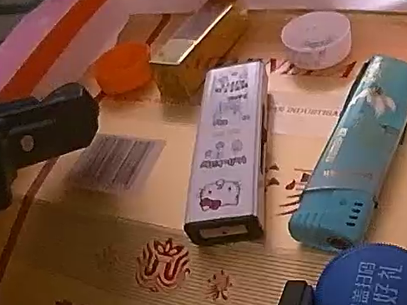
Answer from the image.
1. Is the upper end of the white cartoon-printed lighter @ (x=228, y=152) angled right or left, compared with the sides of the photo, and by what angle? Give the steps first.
Ends: upper (x=238, y=57); lower (x=221, y=247)
Result: right by 5 degrees
